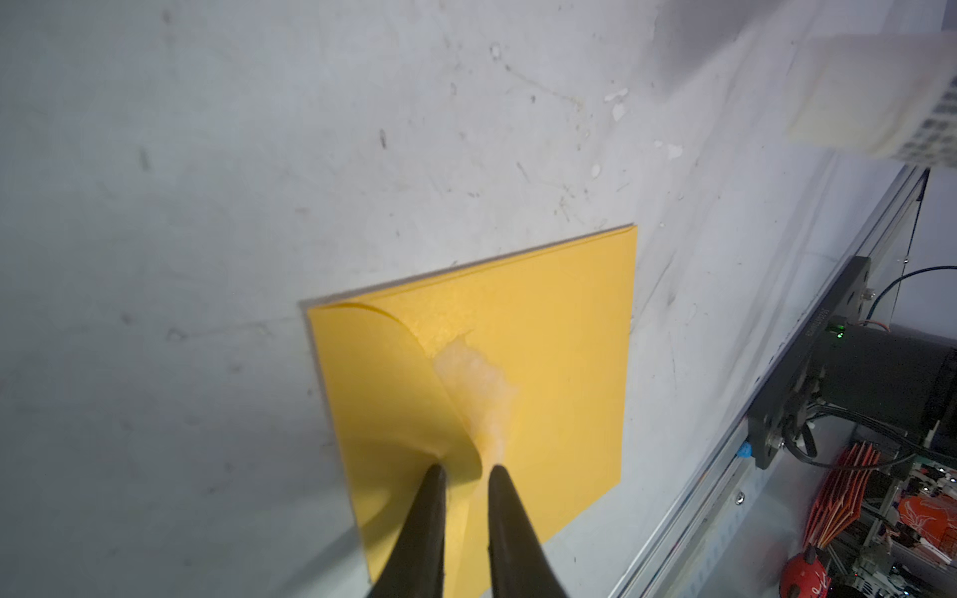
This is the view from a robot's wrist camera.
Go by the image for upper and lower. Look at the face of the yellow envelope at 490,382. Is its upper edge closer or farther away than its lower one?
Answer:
Closer.
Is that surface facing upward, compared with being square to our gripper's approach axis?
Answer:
Yes.
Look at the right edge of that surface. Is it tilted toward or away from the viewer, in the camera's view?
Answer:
Away.
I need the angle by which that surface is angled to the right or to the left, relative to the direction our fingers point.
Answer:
Right by 32°.
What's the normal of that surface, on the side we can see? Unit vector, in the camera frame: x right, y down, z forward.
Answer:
x=0.55, y=0.24, z=-0.80
